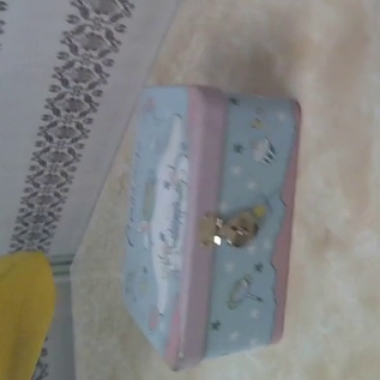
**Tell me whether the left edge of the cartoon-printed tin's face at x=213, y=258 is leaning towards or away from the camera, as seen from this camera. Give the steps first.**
Normal (right, down, forward): (0.40, 0.18, -0.90)
Result: towards

